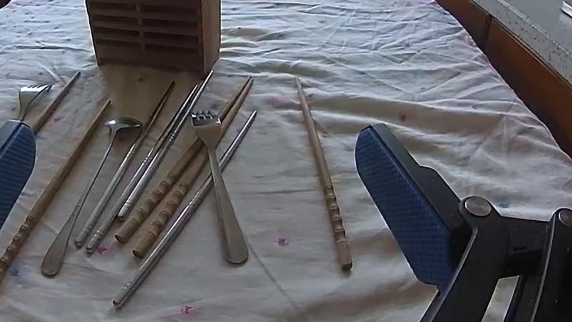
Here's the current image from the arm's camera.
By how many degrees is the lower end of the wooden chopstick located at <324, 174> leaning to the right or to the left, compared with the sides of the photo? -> 15° to the right
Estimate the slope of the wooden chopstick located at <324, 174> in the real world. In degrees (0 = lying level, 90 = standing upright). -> 0°
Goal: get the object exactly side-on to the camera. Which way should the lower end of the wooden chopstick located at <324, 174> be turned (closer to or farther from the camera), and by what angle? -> Turn it 47° farther from the camera
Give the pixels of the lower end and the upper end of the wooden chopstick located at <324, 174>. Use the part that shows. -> <347, 270> and <295, 78>
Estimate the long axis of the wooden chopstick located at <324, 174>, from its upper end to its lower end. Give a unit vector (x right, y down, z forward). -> [0.13, 0.67, -0.73]
